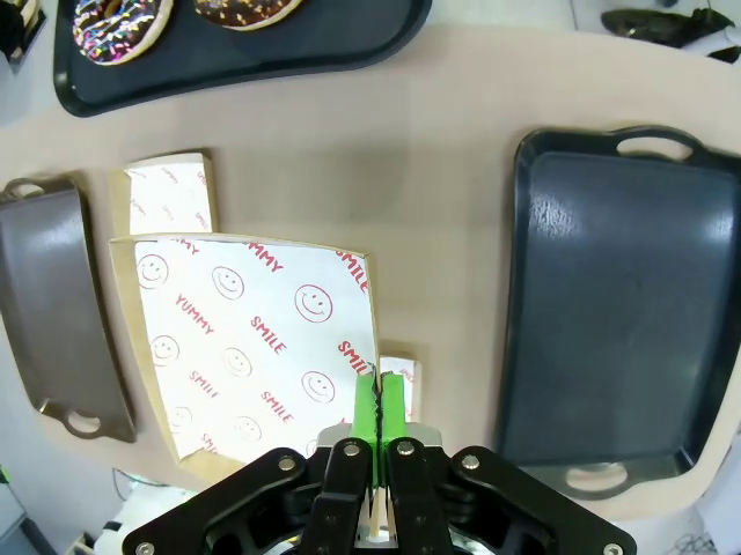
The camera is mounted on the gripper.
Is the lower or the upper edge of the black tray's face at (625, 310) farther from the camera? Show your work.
Normal (right, down, forward): (-0.17, 0.28, -0.95)
Result: Lower.
